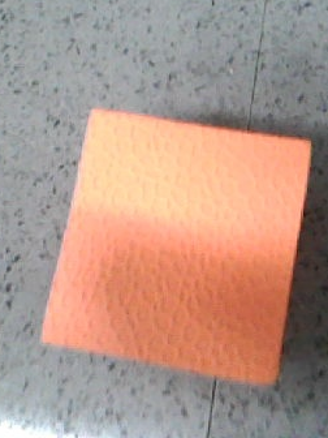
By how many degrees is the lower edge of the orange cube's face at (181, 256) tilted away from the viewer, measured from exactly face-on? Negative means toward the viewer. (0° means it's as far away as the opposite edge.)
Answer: -5
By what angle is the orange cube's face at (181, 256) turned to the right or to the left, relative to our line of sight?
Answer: 5° to the left
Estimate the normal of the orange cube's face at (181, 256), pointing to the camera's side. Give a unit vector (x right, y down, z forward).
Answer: (-0.11, -0.15, -0.98)
